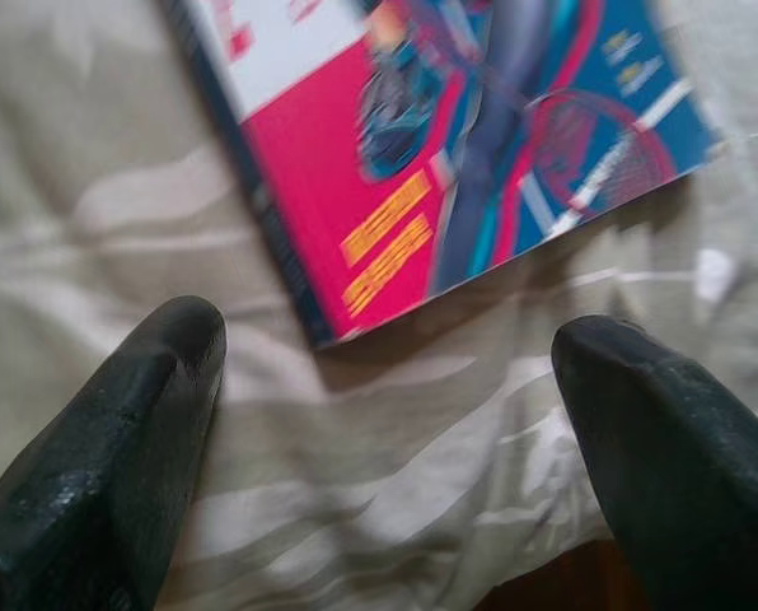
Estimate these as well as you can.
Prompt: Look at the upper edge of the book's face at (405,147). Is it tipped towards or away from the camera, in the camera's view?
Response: away

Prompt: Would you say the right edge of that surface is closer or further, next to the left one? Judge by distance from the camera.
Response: further

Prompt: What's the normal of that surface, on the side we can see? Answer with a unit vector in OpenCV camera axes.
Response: (0.46, -0.10, -0.88)

